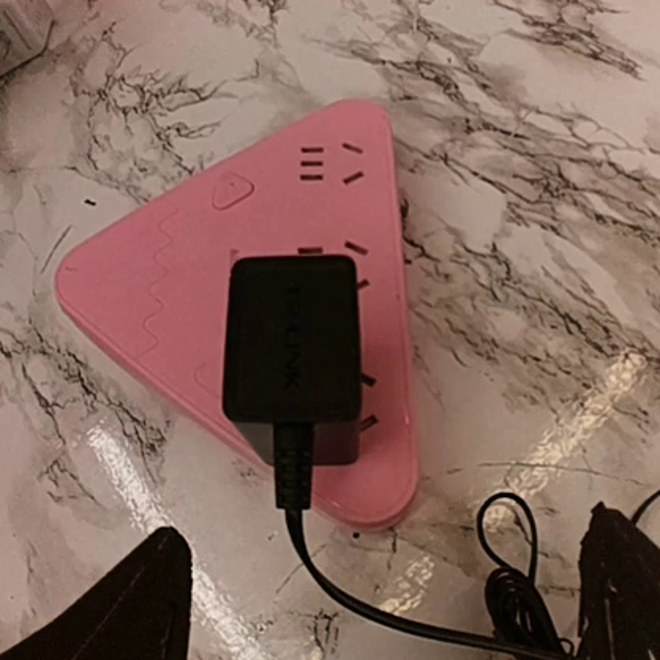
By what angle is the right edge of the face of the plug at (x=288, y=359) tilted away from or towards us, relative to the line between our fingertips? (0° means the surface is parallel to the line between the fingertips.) Away from us by 1°
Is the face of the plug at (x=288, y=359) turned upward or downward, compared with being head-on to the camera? Upward
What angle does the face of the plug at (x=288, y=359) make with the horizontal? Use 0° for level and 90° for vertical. 10°
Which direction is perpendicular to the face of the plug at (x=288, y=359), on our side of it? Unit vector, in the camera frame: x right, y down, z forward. (-0.06, -0.41, -0.91)
